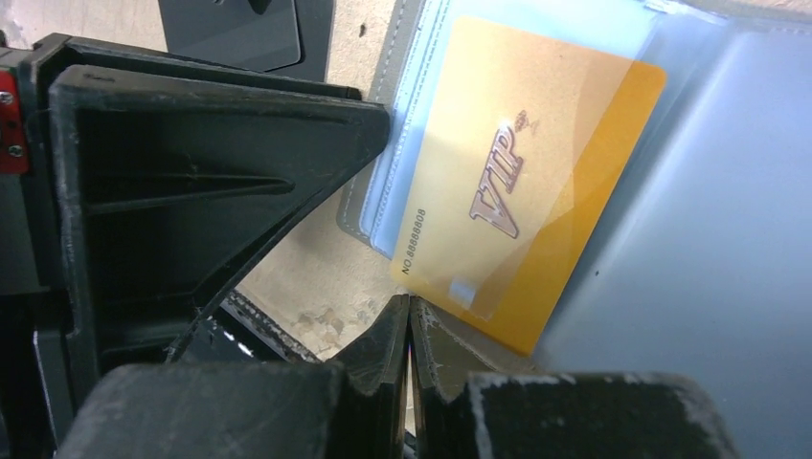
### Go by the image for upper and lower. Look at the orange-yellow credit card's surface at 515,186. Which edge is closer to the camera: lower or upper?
The upper edge.

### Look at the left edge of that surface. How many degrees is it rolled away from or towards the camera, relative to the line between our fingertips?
Away from the camera by 34°.

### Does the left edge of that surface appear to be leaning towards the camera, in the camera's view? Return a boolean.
False

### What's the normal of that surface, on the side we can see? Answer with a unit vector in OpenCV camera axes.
x=-0.57, y=0.24, z=-0.79

